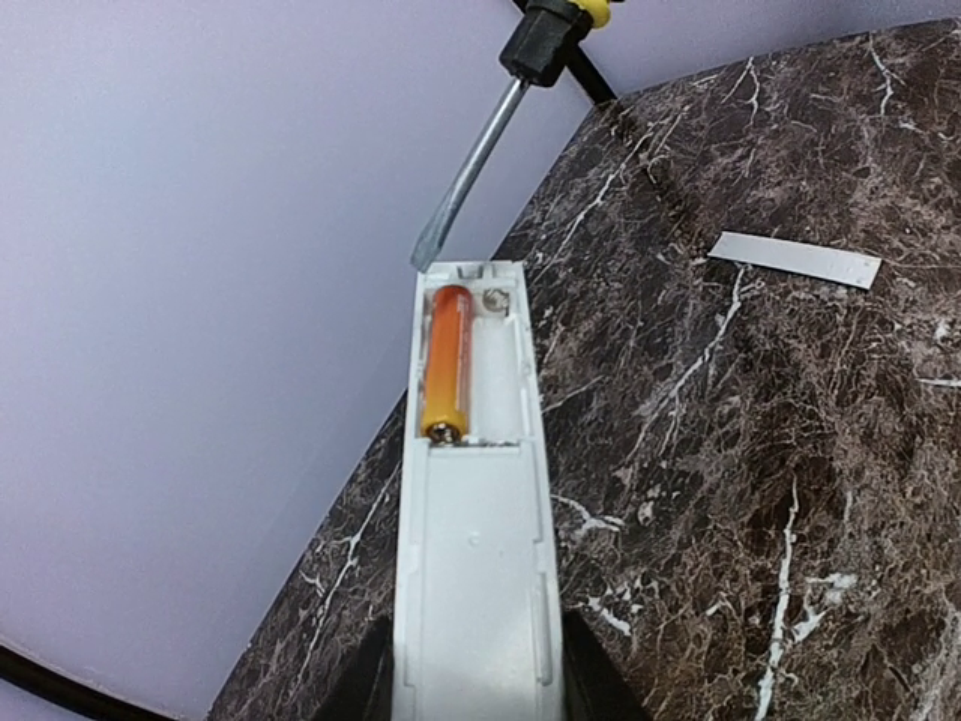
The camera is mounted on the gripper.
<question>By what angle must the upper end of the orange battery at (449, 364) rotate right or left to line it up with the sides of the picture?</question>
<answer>Turn it 5 deg left</answer>
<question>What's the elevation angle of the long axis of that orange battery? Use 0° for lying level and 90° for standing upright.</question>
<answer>4 deg</answer>
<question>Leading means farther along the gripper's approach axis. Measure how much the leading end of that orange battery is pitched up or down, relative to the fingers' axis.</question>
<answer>25 deg up</answer>
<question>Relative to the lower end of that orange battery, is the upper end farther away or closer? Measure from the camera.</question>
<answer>Farther away</answer>
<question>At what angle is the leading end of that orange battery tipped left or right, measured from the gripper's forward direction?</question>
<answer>3 deg right</answer>
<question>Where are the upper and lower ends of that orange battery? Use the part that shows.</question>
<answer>(456, 285) and (442, 442)</answer>
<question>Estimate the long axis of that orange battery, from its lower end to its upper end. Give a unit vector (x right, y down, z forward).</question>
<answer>x=0.03, y=-0.75, z=0.66</answer>
